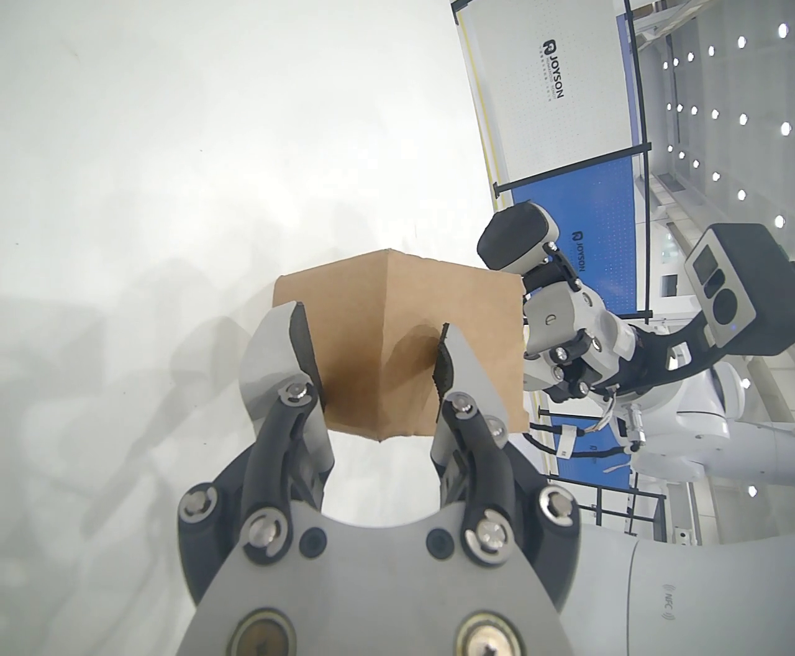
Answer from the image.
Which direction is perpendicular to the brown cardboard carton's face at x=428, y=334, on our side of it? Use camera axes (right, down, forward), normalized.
(0.49, -0.08, -0.87)
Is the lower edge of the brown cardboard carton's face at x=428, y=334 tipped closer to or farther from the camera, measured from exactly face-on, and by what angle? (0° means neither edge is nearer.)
Closer by 5°.
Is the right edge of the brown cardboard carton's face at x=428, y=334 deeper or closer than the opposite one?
Deeper.
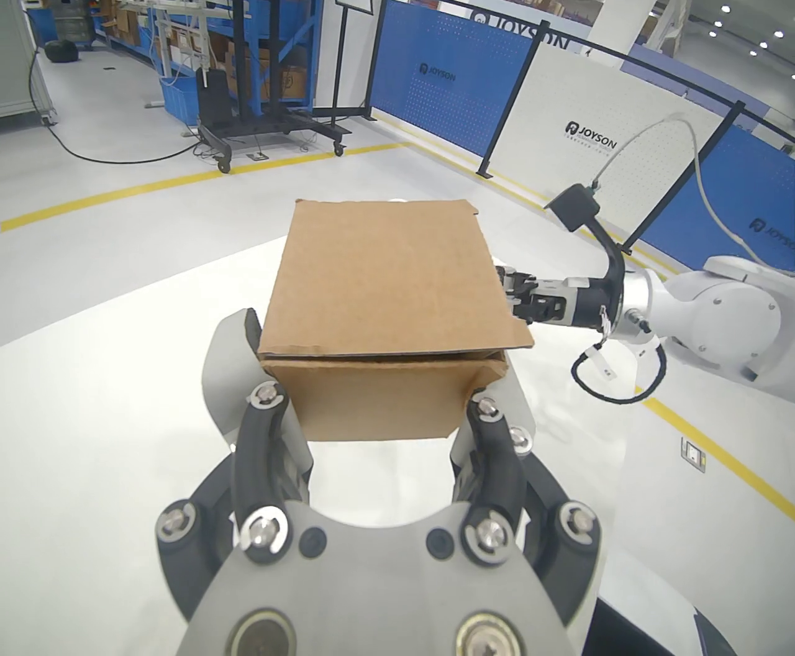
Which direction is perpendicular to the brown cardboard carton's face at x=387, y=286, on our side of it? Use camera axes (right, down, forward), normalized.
(0.10, -0.58, -0.81)
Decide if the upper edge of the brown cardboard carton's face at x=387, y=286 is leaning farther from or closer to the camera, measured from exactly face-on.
Farther.
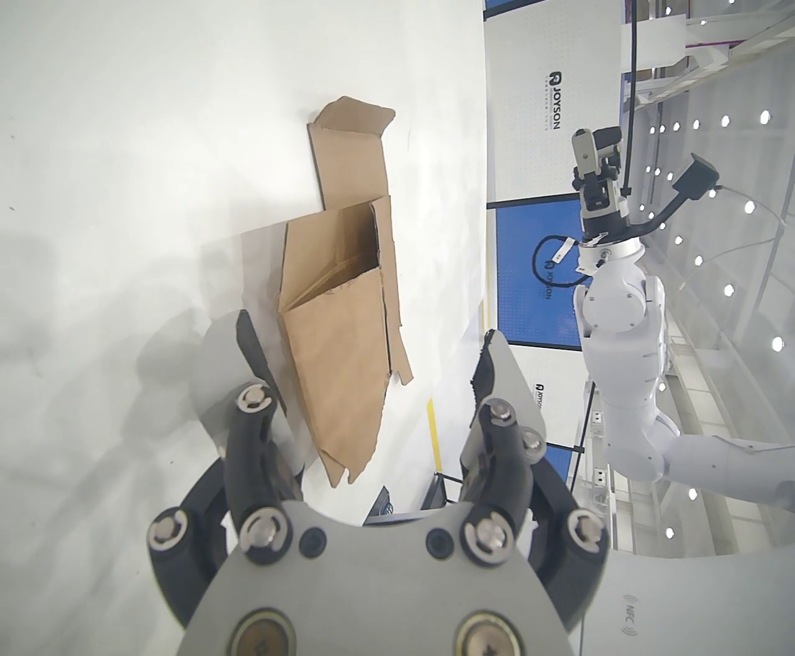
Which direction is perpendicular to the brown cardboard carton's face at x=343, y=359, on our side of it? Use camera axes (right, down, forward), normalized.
(0.89, 0.16, -0.43)
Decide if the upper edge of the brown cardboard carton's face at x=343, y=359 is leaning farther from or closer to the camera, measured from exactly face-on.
Closer.
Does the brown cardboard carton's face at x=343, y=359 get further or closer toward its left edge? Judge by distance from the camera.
Closer.
